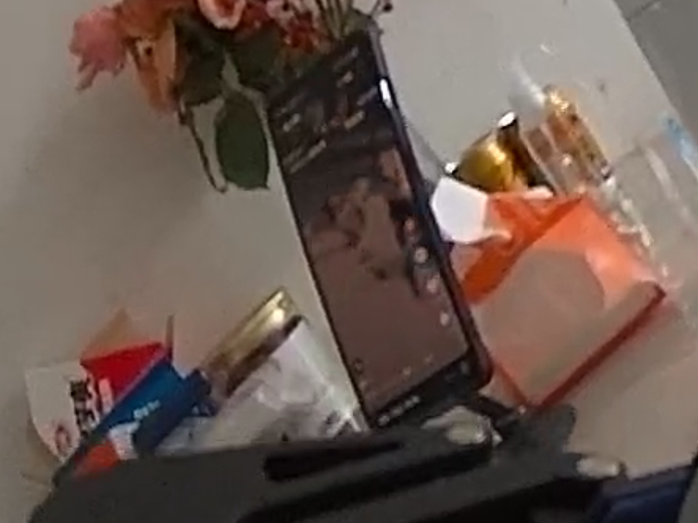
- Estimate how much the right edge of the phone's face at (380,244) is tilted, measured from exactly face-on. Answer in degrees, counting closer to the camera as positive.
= 36
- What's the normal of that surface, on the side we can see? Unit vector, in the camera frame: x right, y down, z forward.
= [-0.61, 0.05, -0.79]
